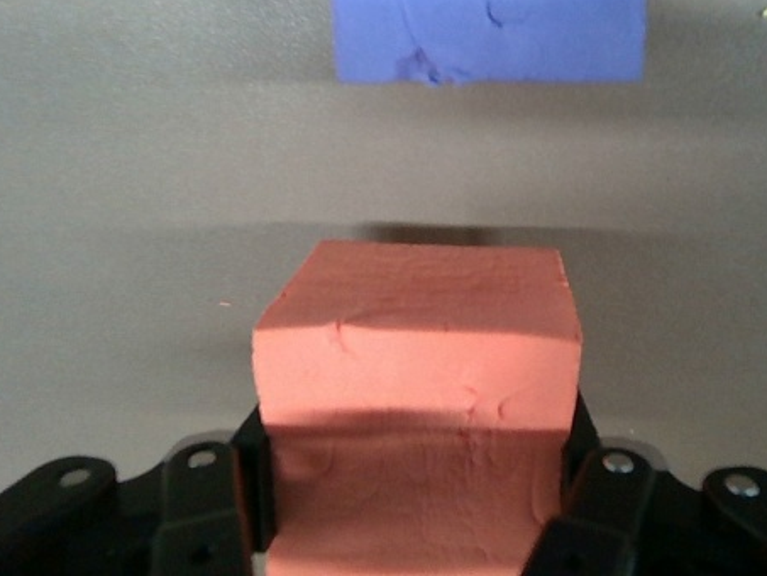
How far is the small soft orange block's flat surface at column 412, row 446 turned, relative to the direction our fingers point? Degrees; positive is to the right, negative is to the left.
1
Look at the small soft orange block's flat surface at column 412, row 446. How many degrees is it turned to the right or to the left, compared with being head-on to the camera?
to the left by 4 degrees
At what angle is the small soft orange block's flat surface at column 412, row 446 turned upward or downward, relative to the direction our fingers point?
downward by 7 degrees
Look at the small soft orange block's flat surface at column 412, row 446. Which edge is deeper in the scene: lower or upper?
the lower edge
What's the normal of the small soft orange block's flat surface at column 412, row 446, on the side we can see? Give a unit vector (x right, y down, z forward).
(-0.11, 0.37, -0.92)
